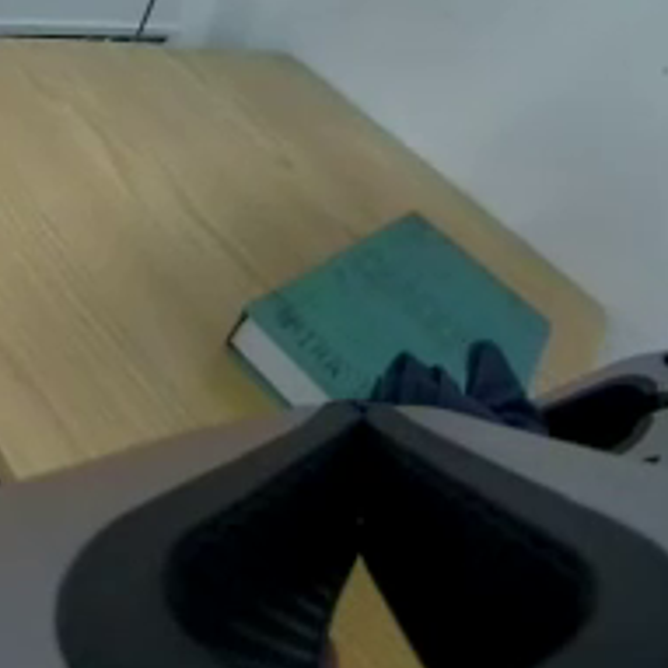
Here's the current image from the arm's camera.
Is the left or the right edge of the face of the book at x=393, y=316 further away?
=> Right
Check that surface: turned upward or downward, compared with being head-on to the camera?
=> Up
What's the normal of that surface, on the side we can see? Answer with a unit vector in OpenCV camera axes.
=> (0.46, -0.61, -0.65)
